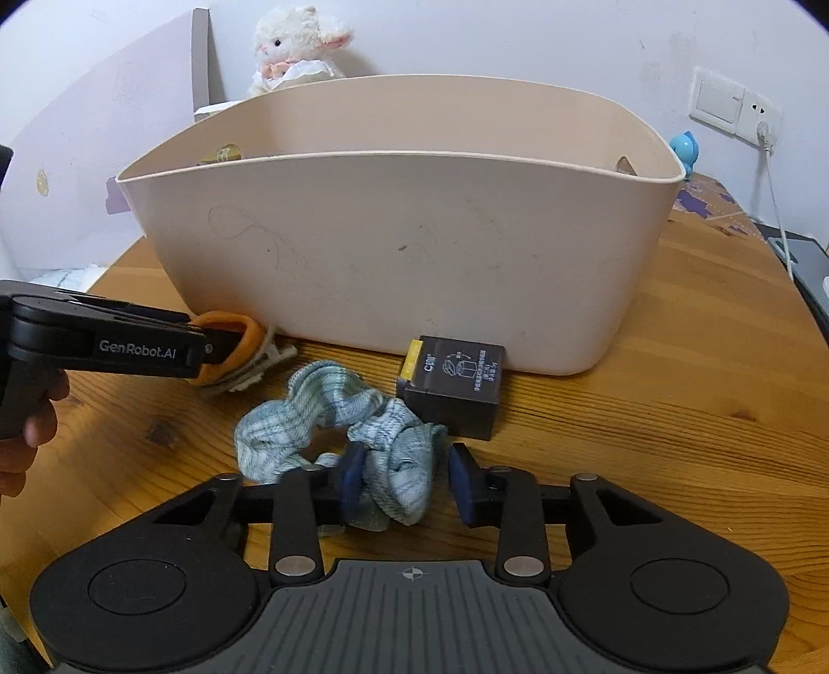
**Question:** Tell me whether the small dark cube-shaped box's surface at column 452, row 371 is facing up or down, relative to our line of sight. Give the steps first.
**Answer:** Normal (right, down, forward): (-0.05, -0.67, -0.74)
Result: Up.

